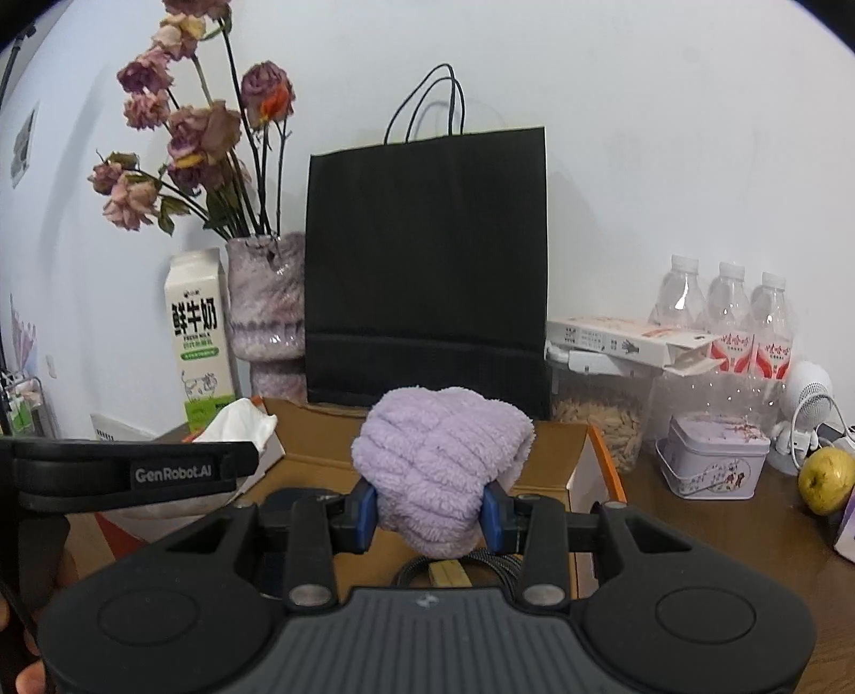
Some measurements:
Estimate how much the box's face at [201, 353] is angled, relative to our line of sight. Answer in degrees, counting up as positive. -12
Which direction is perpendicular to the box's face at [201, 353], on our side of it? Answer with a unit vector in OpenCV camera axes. x=0.34, y=0.19, z=-0.92
